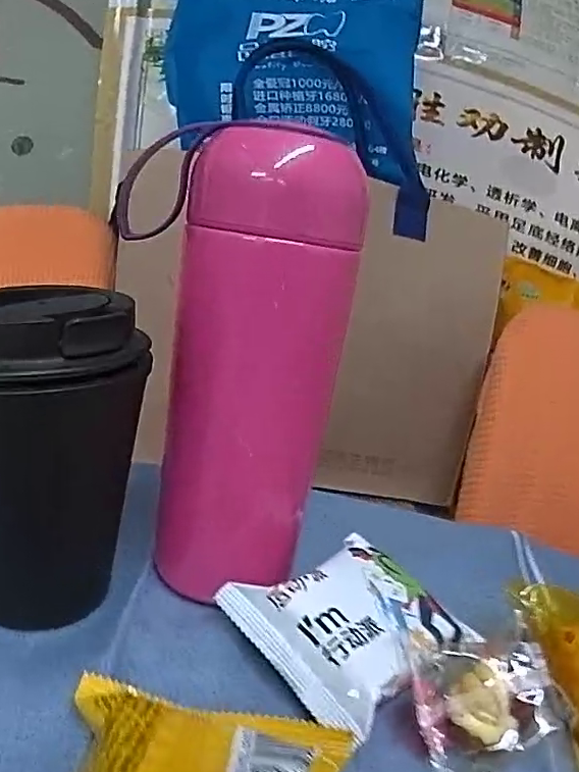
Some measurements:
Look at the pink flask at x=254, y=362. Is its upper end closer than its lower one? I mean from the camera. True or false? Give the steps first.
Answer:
Ends: upper x=286, y=126; lower x=217, y=604
Axis, lower to upper (right, down, forward): x=0.18, y=-0.95, z=-0.27
Result: true
